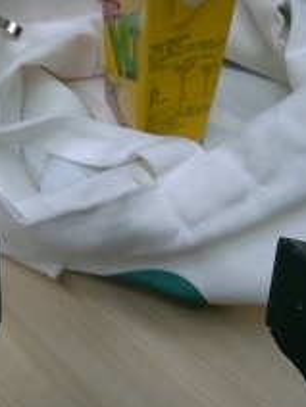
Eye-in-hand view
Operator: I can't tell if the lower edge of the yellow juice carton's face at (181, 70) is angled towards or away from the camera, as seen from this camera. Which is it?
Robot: Away from the camera.
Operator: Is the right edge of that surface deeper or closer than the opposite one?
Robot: Deeper.
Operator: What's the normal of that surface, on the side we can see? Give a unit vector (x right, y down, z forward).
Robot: (0.38, 0.73, -0.56)
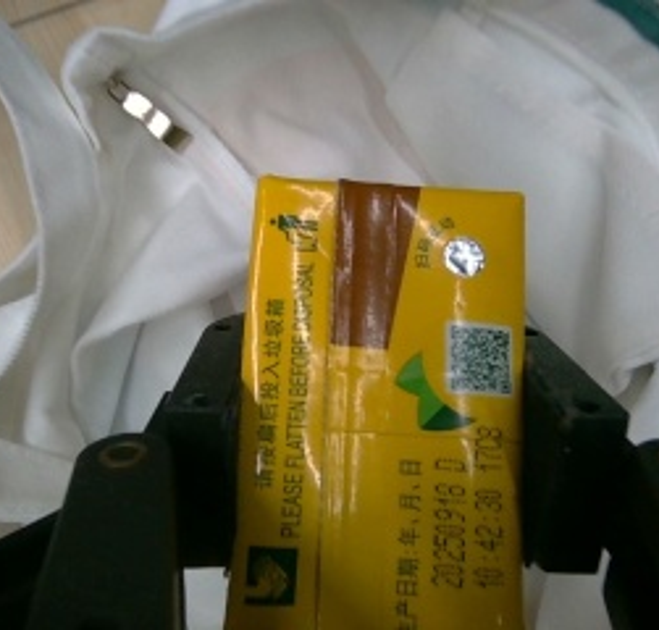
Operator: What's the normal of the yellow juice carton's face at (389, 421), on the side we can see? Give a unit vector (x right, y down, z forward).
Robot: (-0.01, -0.23, -0.97)
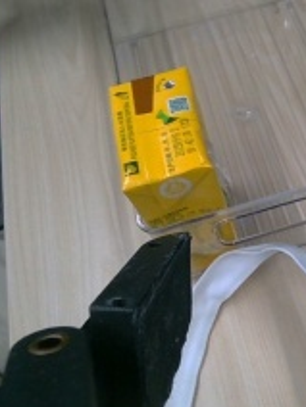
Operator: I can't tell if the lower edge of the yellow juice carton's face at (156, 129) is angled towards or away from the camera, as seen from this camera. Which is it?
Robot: Towards the camera.
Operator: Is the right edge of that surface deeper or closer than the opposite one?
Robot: Closer.
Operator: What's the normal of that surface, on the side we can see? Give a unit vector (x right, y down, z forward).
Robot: (-0.31, -0.49, -0.82)
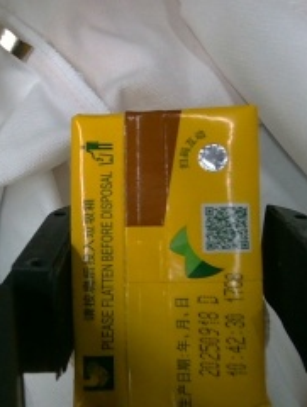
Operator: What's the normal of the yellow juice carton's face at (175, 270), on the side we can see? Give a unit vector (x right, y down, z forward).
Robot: (-0.04, -0.06, -1.00)
